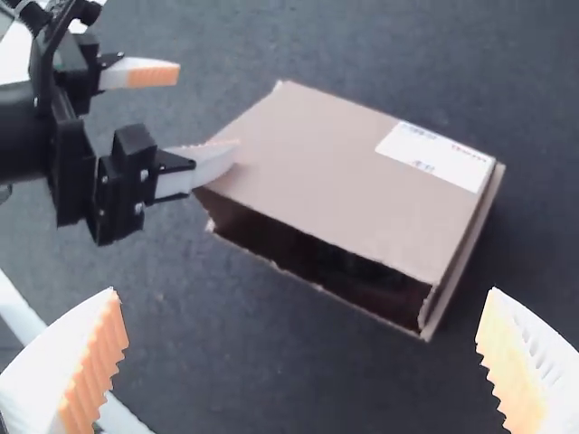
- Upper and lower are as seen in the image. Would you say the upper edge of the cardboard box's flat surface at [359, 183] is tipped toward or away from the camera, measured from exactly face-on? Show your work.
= Normal (right, down, forward): [-0.05, -0.65, -0.76]
Result: Away from the camera.
